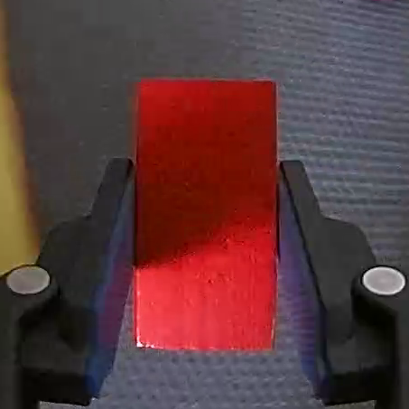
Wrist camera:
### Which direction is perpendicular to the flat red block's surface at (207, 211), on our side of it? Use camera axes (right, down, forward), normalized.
x=-0.03, y=0.15, z=-0.99

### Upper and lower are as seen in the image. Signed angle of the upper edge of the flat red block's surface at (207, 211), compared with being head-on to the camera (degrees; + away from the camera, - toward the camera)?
-9

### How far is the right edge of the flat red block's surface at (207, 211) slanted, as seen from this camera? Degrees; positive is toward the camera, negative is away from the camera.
1

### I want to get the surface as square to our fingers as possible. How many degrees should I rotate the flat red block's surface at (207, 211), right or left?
Turn it 2° right.

